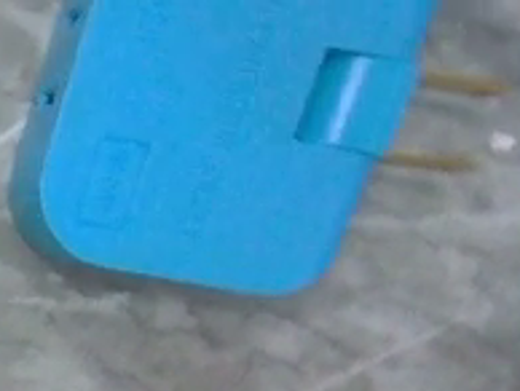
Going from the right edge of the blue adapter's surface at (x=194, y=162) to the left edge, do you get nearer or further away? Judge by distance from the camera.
Nearer.
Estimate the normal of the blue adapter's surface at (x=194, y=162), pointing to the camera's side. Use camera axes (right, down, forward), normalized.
[0.47, 0.01, -0.88]
